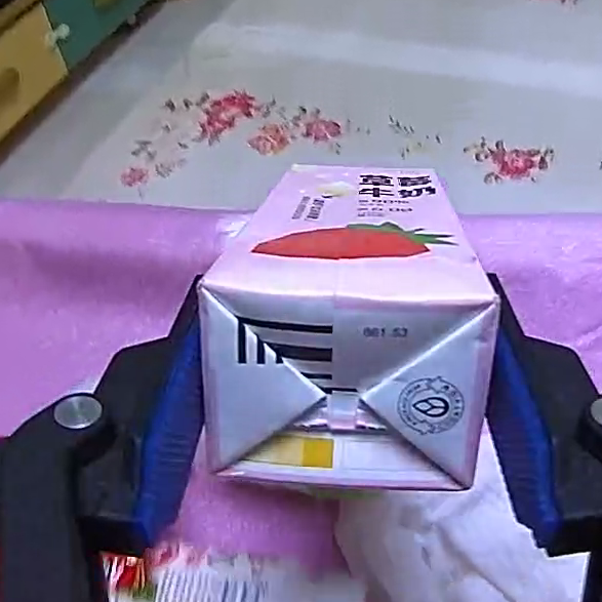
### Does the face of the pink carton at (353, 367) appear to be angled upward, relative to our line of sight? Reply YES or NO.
NO

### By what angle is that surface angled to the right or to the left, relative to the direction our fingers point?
Left by 5 degrees

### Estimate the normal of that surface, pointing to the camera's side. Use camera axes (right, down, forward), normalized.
[-0.15, 0.16, -0.97]

